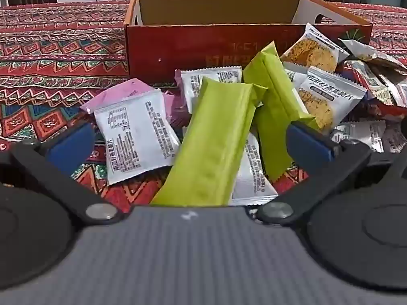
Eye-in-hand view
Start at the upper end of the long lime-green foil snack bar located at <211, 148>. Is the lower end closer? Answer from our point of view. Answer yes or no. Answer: Yes
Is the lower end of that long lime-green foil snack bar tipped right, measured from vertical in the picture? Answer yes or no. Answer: No
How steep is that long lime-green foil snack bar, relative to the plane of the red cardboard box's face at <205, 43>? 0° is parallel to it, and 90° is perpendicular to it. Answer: 63 degrees
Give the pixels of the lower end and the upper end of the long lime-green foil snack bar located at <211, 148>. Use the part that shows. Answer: <187, 219> and <233, 76>
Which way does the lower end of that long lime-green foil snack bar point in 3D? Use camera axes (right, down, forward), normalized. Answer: x=-0.27, y=0.78, z=-0.56
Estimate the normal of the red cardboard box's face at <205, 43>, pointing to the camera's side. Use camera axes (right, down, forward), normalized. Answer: x=0.16, y=0.67, z=-0.73
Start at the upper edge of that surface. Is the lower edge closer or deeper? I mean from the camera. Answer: Deeper
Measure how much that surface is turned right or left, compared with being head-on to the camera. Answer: 10 degrees right
